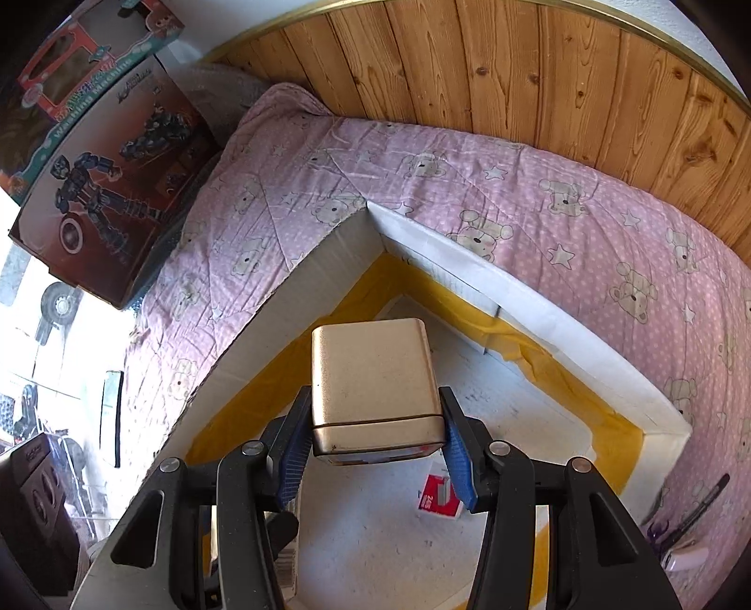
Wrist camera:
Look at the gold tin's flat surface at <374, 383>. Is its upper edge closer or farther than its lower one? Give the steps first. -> Normal (right, down, forward): [0.00, -0.60, -0.80]
Result: farther
